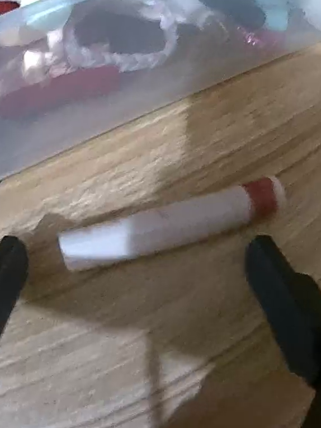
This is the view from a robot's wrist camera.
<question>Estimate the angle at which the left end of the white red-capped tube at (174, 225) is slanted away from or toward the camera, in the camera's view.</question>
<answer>Toward the camera by 12°.</answer>
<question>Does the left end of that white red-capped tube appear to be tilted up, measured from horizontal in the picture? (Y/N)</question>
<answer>N</answer>
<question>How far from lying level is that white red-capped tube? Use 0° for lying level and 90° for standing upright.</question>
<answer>2°.</answer>
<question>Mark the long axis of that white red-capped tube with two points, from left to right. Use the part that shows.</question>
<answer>(62, 256) and (283, 189)</answer>
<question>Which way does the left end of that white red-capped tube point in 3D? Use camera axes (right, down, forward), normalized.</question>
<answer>x=-0.95, y=0.28, z=-0.16</answer>
